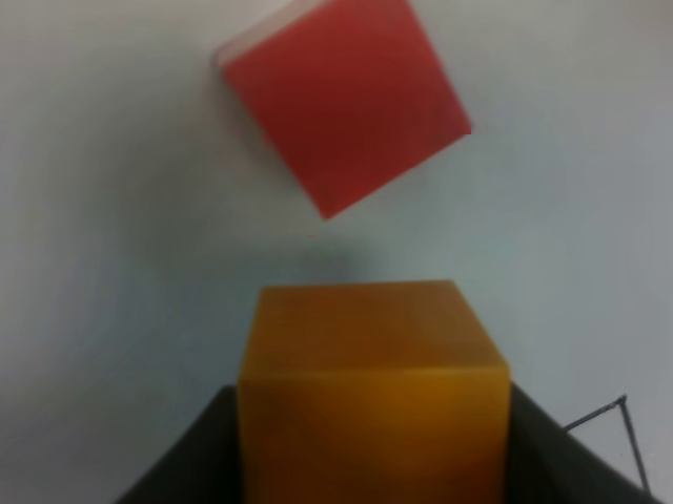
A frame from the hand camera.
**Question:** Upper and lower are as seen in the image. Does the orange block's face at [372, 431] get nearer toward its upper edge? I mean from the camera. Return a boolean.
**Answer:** true

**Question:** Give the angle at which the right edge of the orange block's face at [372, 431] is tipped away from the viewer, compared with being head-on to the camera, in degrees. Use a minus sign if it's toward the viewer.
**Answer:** 6

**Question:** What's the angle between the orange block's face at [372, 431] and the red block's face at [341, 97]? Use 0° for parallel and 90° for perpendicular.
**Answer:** 13°

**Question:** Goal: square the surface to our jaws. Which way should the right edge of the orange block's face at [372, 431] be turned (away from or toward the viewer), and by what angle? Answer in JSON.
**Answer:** {"turn": "toward", "degrees": 1}

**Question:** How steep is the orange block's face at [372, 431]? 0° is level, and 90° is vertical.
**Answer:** 15°

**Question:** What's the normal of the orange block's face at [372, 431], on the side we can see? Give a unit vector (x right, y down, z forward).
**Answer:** [0.04, 0.19, -0.98]

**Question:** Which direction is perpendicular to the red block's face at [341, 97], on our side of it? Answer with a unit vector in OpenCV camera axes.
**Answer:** [0.18, 0.36, -0.92]

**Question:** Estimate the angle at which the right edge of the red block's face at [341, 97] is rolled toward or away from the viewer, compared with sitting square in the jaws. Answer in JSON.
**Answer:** {"direction": "away", "degrees": 9}

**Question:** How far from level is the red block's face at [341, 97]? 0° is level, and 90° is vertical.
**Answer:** 3°

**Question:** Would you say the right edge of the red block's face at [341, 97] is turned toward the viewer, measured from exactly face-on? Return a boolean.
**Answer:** false

